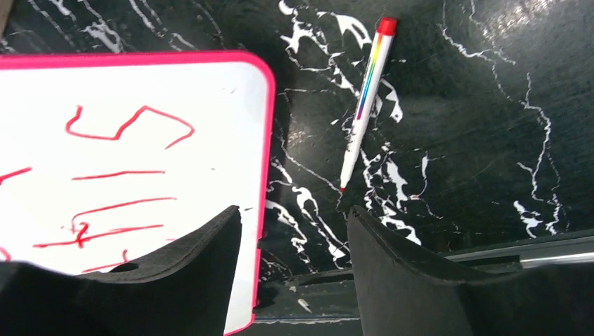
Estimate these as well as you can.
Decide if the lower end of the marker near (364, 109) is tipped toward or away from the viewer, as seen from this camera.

away from the viewer

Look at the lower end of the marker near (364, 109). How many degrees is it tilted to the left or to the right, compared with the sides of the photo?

to the left by 15°

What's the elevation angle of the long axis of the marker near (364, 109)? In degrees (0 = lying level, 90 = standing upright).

2°

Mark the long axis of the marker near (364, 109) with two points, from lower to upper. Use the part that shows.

(341, 190) and (389, 17)

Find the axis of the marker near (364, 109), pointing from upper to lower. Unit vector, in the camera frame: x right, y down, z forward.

(-0.09, 0.74, 0.67)

